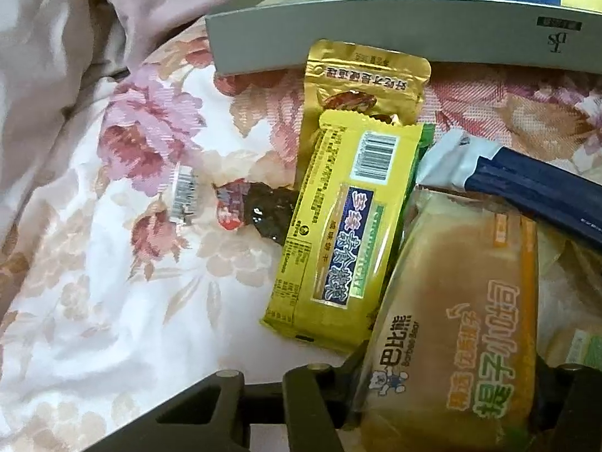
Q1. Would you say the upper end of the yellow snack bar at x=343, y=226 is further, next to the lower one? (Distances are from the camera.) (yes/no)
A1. yes

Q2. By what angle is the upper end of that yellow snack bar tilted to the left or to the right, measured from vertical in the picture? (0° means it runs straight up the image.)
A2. right by 15°

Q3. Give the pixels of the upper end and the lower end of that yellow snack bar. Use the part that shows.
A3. x=377, y=109 and x=316, y=345

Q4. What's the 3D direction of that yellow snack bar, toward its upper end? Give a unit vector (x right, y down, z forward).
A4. x=0.26, y=-0.95, z=0.19

